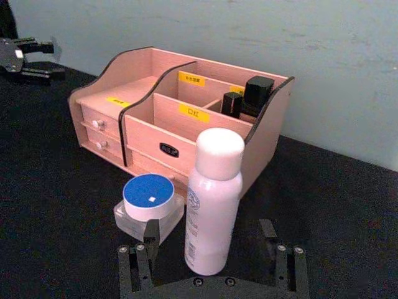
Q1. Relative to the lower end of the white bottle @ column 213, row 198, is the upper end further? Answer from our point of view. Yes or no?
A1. no

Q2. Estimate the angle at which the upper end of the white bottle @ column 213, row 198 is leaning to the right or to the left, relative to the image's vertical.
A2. right by 6°

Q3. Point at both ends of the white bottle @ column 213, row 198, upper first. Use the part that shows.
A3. column 220, row 128 and column 206, row 275

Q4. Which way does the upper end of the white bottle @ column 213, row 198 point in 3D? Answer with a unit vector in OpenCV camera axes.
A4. [0.05, -0.87, -0.48]

